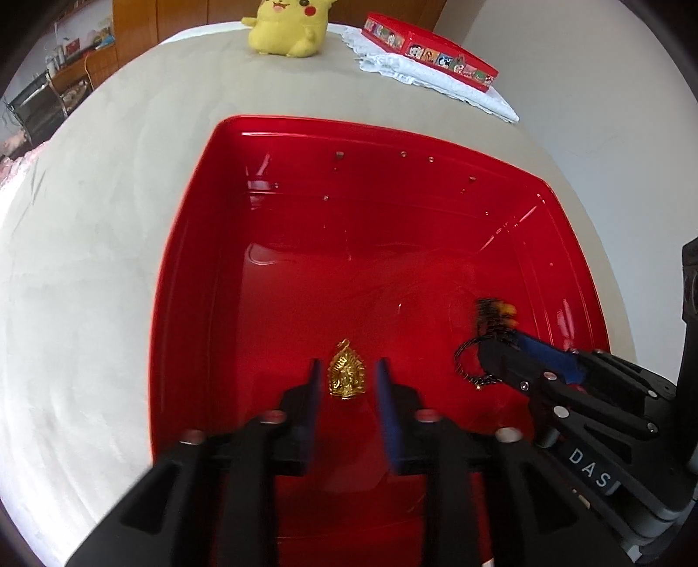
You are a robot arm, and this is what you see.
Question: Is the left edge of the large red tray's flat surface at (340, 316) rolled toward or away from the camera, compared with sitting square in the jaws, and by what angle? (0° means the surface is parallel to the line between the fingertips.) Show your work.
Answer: Normal (right, down, forward): x=0.22, y=-0.41, z=-0.89
Line between the fingertips: x=1.00, y=0.01, z=0.01
Result: toward by 12 deg

